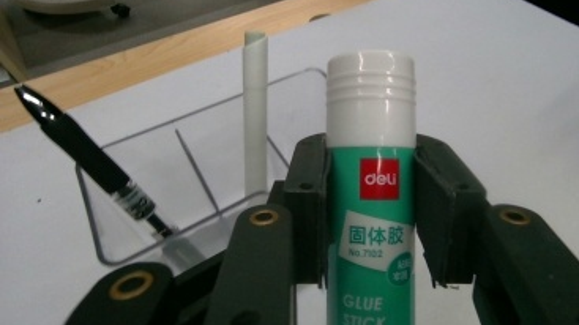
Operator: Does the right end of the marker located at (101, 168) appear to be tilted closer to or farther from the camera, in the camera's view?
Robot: Farther from the camera.
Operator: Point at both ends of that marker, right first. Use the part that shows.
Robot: (169, 236) and (18, 86)
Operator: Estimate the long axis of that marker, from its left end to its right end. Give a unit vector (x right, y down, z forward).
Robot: (0.43, 0.73, 0.53)
